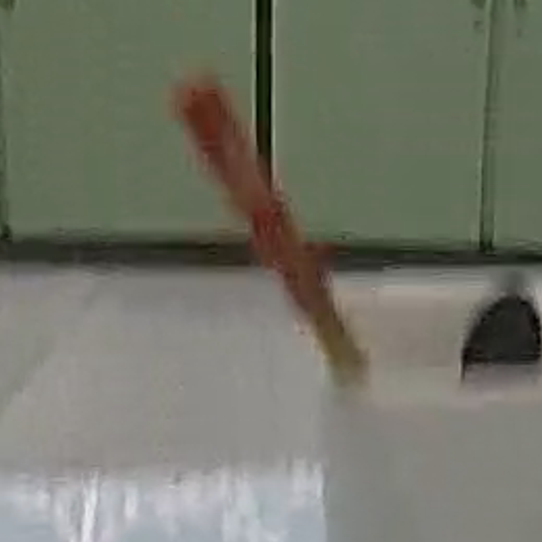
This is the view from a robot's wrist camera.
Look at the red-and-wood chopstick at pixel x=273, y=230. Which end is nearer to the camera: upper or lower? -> upper
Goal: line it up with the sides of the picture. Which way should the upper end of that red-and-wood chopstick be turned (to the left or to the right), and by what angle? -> turn it 30 deg right
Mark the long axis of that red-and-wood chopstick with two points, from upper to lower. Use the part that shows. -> x=187, y=80 and x=361, y=381
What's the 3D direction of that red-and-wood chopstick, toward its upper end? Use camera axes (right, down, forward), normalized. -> (-0.43, -0.71, -0.55)
